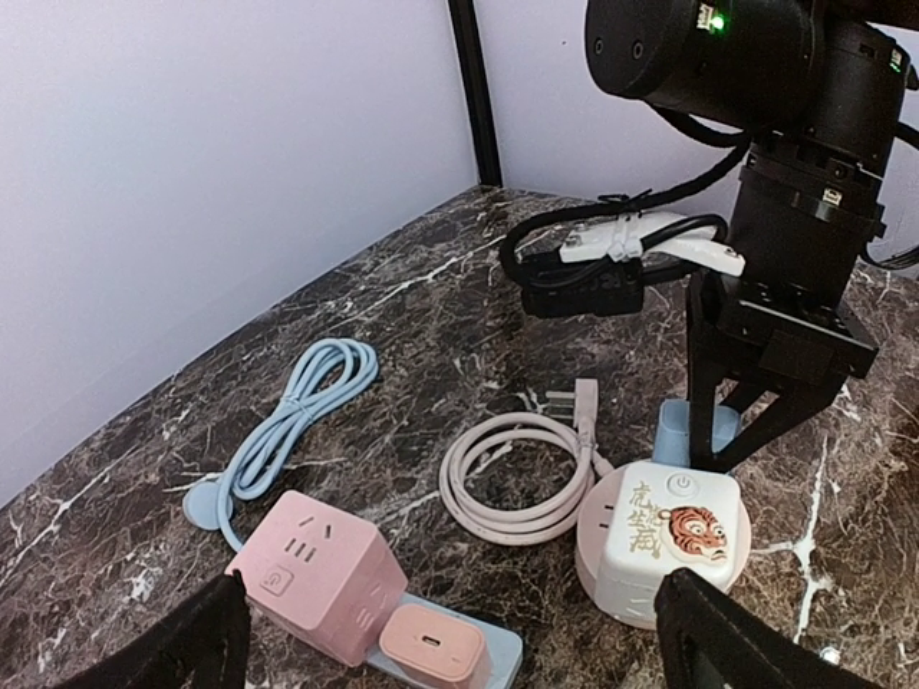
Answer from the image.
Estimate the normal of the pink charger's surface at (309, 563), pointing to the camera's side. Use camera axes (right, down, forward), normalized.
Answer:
[-0.14, -0.79, -0.60]
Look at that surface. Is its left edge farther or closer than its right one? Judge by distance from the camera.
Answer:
farther
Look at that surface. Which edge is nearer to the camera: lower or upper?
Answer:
lower
